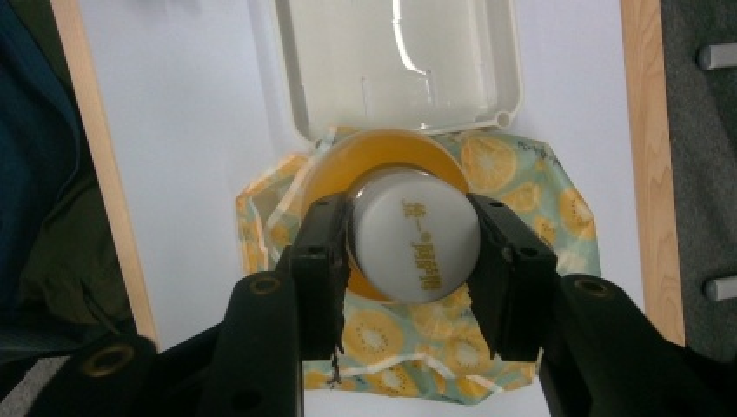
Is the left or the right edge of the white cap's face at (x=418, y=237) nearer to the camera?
left
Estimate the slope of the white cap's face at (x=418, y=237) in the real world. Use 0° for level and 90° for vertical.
8 deg
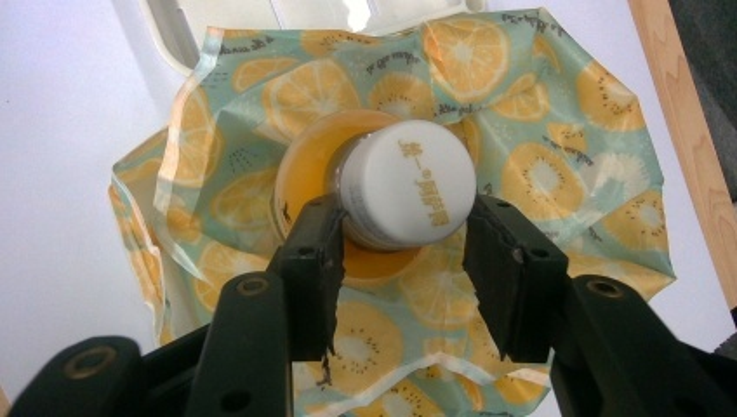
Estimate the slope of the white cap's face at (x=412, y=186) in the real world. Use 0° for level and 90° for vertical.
3 deg
